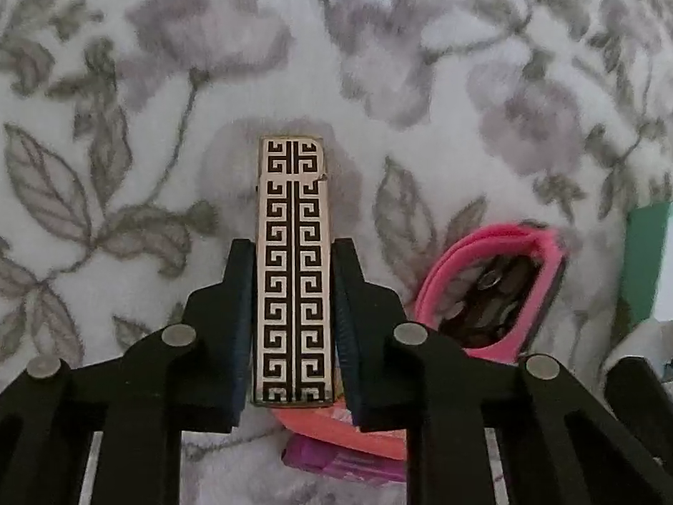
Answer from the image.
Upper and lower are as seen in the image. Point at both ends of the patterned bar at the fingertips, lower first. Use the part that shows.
294,406 and 292,136
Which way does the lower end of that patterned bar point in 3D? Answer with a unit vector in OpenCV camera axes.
[0.06, 0.93, -0.36]
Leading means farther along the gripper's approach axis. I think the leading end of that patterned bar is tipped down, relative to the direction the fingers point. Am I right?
No.
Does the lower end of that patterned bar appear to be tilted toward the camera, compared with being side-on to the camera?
Yes.
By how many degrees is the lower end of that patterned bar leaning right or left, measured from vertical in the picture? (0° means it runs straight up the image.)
0°.
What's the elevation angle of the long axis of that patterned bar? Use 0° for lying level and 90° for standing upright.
20°.
